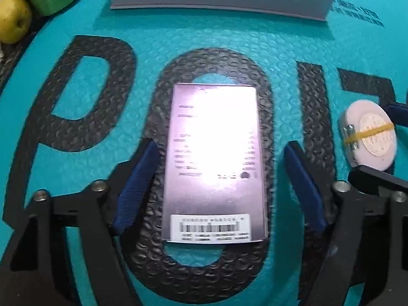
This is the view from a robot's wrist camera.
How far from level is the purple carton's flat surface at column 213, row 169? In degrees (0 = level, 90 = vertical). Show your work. Normal (right, down, forward): [0.01, -0.29, -0.96]
Up: [0.01, -0.27, -0.96]
Result: 1°
